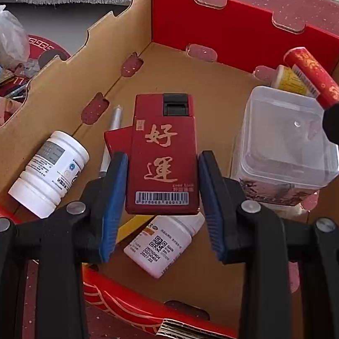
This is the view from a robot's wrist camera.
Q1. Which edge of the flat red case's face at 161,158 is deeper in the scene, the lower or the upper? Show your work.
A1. Normal (right, down, forward): x=-0.02, y=-0.42, z=-0.91
Result: Upper

